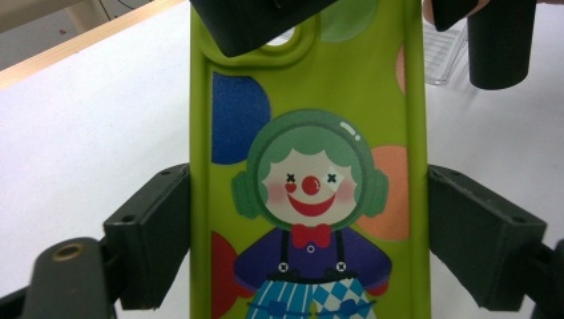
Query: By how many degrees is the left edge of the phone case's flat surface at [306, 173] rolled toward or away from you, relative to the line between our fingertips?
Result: 0 degrees
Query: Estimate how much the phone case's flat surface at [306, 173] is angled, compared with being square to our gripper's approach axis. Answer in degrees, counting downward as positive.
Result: -19
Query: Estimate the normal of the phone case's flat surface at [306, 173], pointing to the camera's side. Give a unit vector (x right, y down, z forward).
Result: x=0.01, y=-0.03, z=-1.00
